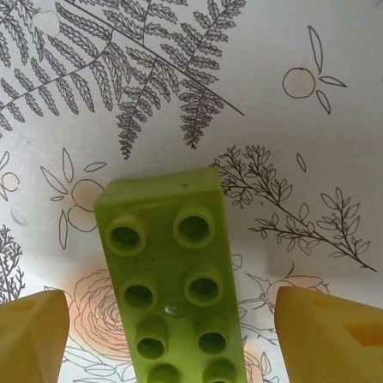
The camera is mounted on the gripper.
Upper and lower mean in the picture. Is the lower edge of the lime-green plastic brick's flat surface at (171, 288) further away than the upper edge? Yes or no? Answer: Yes.
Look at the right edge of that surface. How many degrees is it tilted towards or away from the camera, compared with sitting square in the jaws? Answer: Towards the camera by 3 deg.
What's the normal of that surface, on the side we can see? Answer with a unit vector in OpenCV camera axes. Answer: [0.02, 0.33, -0.95]
